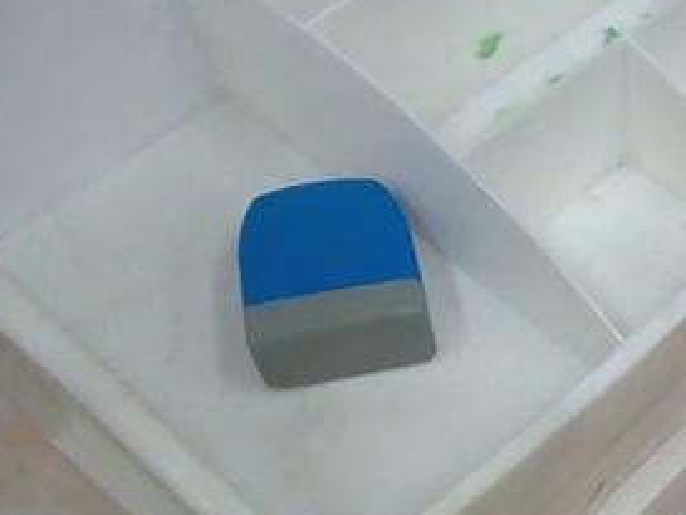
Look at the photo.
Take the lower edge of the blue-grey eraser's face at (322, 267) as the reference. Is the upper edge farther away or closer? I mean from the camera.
farther away
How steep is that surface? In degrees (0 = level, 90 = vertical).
2 degrees
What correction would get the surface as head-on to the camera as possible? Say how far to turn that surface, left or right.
turn it 13 degrees right
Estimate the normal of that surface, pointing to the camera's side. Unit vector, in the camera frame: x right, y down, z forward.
[-0.16, -0.65, -0.75]
